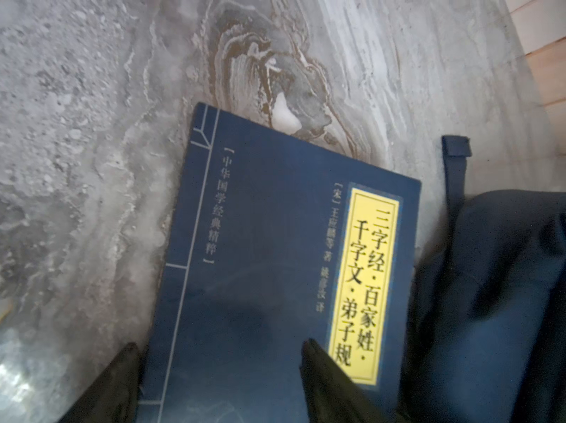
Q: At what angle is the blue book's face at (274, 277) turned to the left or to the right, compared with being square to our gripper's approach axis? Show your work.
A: Normal (right, down, forward): x=0.52, y=-0.06, z=-0.85
Fingers: x=-0.24, y=-0.43, z=0.87
Result: 18 deg right.
